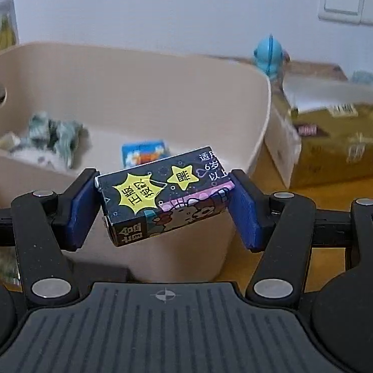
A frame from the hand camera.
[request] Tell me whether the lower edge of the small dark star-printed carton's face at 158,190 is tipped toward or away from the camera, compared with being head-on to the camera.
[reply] Toward the camera.
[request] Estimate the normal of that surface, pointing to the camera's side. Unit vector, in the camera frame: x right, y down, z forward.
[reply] x=0.02, y=-0.58, z=-0.82
